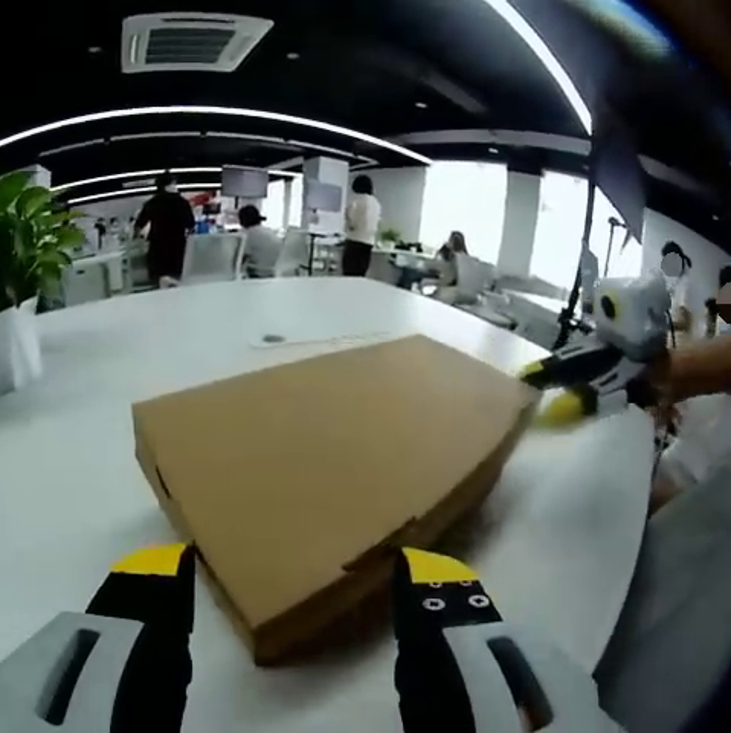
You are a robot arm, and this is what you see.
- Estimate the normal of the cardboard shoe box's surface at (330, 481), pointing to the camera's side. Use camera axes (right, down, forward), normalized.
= x=0.19, y=-0.89, z=-0.42
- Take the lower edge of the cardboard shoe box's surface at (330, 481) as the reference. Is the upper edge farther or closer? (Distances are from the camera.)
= farther
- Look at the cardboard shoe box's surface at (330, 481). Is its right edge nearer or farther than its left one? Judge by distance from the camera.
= farther
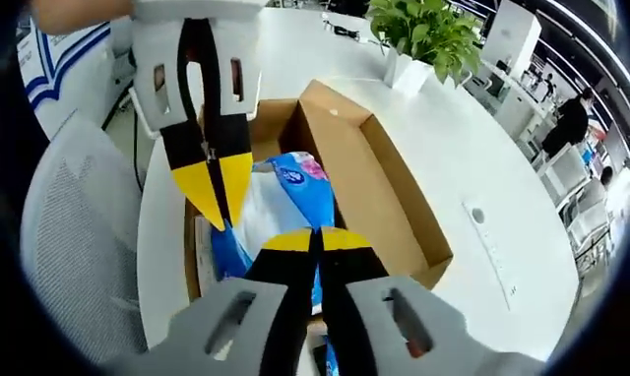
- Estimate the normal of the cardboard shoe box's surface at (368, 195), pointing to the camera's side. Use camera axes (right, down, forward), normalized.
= x=0.60, y=-0.52, z=-0.61
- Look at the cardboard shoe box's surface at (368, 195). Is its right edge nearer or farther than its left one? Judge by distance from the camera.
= farther
